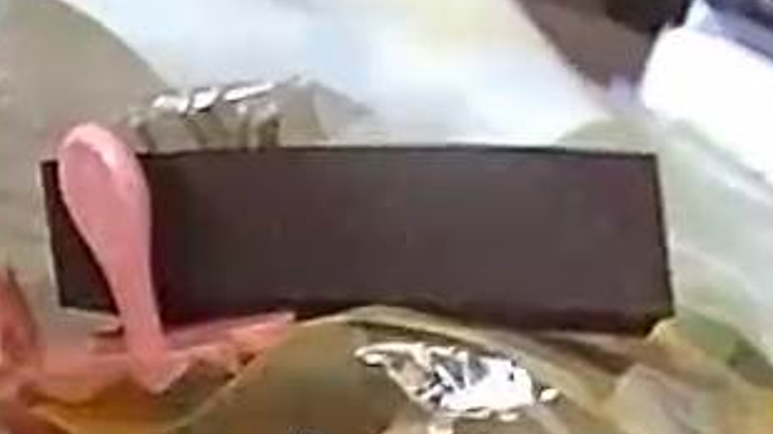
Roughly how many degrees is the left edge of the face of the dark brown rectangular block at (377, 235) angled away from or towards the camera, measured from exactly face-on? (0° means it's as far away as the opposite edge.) away from the camera by 4 degrees
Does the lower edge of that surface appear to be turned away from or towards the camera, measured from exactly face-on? towards the camera
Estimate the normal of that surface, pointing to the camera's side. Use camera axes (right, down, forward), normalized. (-0.07, -0.28, -0.96)
